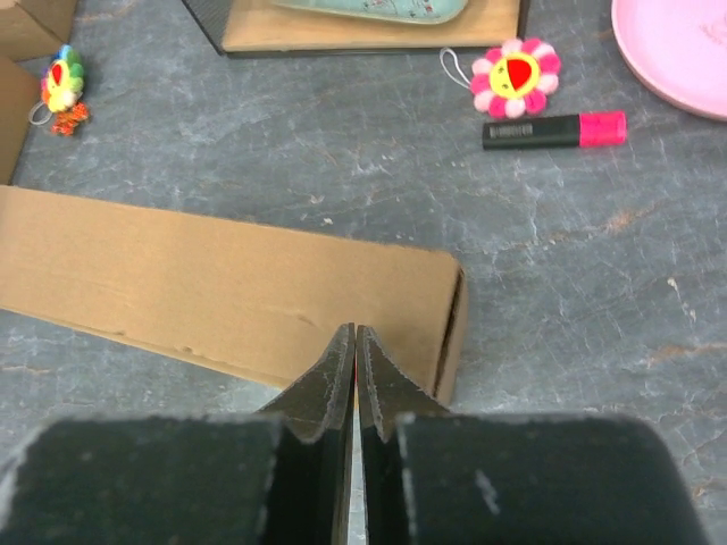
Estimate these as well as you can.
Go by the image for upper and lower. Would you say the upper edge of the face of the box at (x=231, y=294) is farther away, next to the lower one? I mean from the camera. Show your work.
Normal (right, down, forward): (-0.21, -0.34, -0.91)
Result: yes
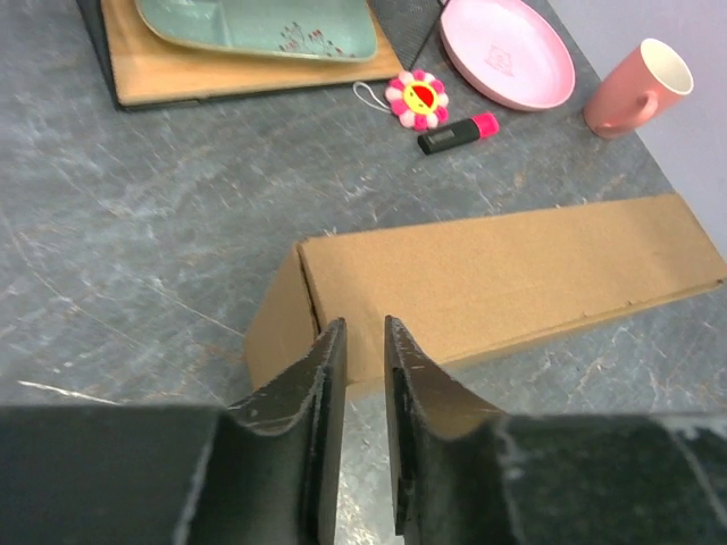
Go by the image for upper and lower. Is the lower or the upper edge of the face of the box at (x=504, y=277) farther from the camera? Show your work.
Normal (right, down, forward): (0.29, -0.45, -0.84)
Result: the upper edge
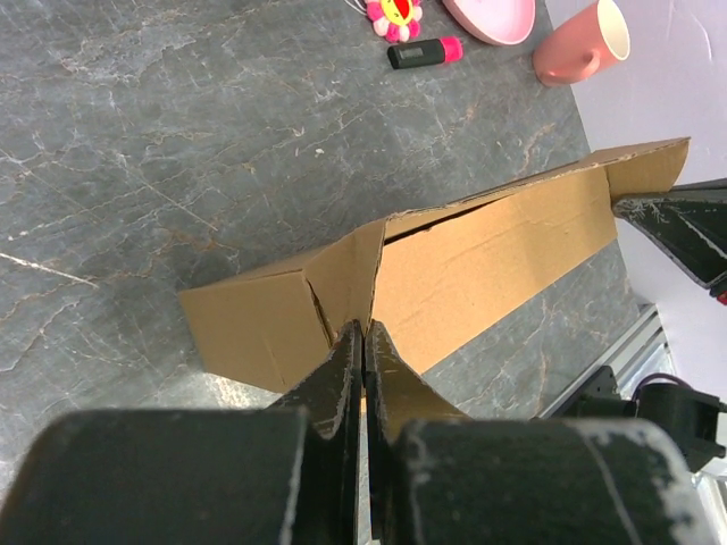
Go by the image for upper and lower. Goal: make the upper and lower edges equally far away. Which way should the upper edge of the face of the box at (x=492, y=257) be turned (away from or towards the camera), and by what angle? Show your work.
Normal (right, down, forward): (0.62, -0.01, -0.78)
Result: turn it 3° towards the camera
